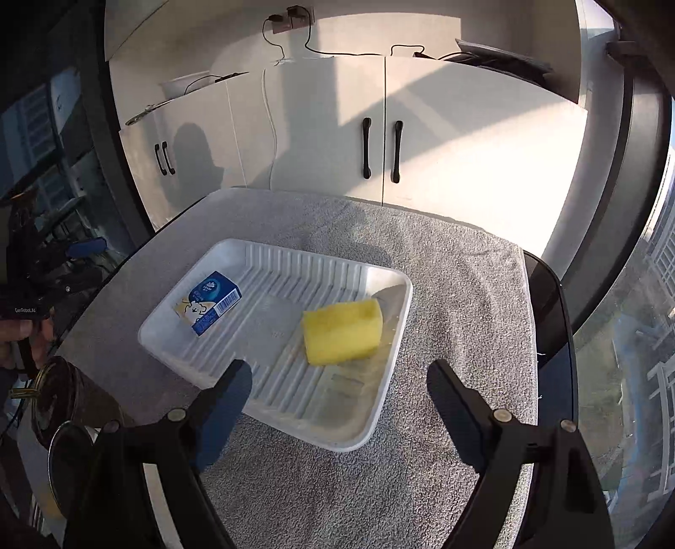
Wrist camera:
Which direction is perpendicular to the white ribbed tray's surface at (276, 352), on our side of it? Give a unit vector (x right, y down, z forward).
[-0.05, -0.74, -0.67]
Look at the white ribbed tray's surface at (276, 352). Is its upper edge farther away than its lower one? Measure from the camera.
yes
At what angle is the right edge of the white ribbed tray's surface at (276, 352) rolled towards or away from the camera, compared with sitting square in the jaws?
towards by 3 degrees
